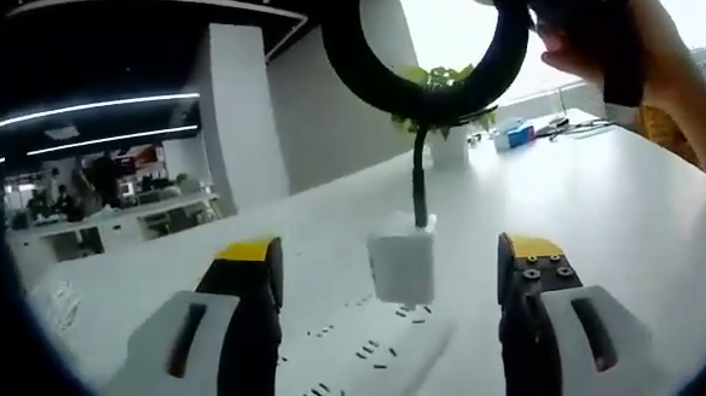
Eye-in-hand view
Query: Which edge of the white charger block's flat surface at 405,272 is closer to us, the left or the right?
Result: right
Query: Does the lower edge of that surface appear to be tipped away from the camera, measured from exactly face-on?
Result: yes
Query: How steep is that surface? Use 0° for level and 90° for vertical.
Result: 87°
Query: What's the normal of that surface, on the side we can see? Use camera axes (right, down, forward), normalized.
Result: [-0.38, 0.25, -0.89]
